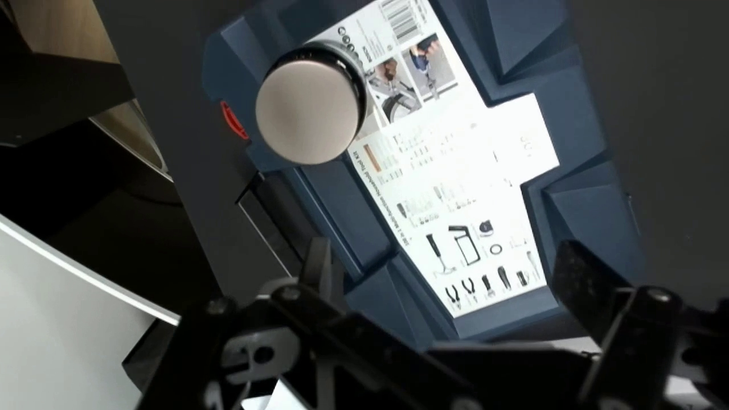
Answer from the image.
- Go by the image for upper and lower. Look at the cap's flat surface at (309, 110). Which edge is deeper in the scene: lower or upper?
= The lower edge.
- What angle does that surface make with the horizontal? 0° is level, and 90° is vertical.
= 4 deg.
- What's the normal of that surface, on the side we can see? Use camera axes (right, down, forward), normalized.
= x=0.00, y=0.43, z=-0.90
